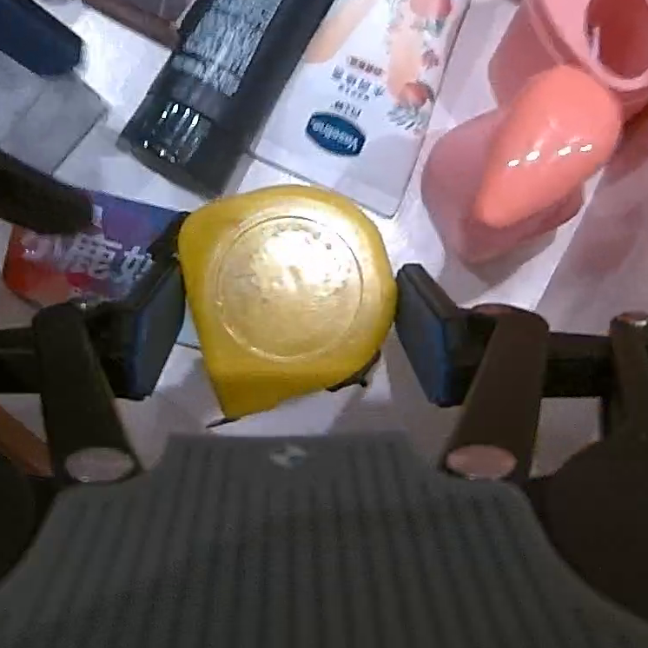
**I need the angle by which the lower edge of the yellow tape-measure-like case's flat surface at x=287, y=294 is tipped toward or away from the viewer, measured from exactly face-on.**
toward by 5°

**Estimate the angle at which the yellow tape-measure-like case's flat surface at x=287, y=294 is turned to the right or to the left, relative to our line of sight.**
left by 4°

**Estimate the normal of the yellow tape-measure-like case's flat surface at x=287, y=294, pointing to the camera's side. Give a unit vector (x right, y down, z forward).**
[-0.01, -0.04, -1.00]

